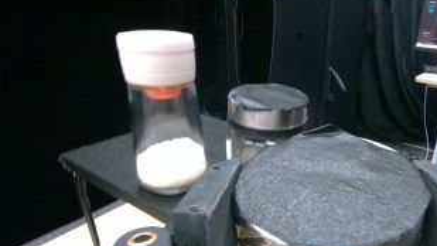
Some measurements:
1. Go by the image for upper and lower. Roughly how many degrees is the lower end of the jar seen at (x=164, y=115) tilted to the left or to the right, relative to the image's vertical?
7 degrees right
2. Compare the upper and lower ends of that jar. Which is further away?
lower
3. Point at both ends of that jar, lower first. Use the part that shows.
(x=174, y=194) and (x=154, y=30)
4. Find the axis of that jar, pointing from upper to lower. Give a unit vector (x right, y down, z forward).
(0.03, 0.95, 0.31)
